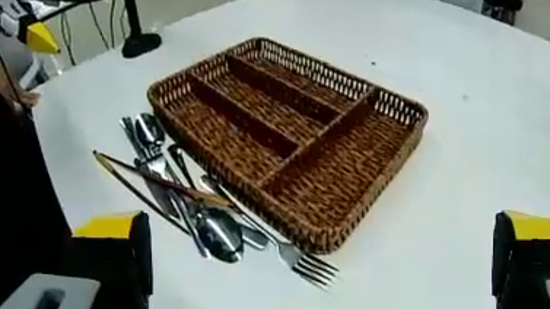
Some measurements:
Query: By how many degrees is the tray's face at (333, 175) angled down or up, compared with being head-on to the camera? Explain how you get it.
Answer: Normal (right, down, forward): [-0.03, -0.67, -0.74]
Result: 39 degrees up.
